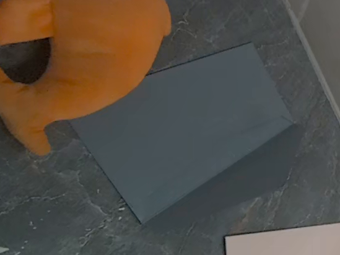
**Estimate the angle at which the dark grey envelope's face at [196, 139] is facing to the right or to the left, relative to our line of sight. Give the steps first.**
Normal (right, down, forward): (0.60, -0.26, -0.76)
Result: 40° to the right

